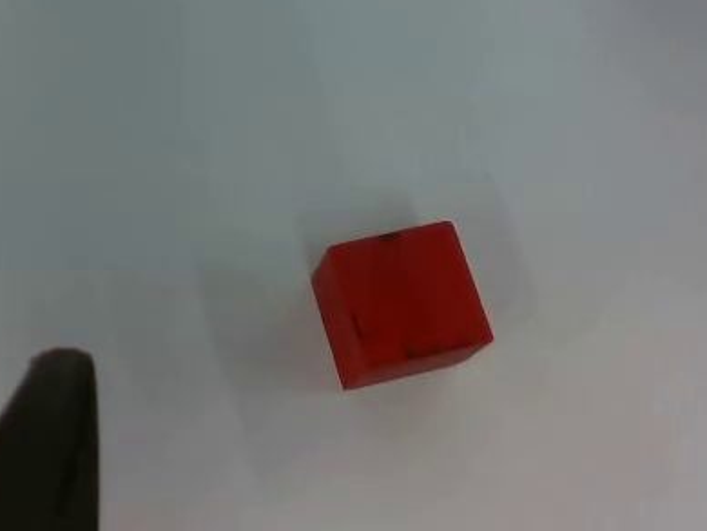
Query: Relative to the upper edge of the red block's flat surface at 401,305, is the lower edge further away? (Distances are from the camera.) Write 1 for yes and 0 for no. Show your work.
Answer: Normal (right, down, forward): [0.14, -0.29, -0.95]
Result: 0
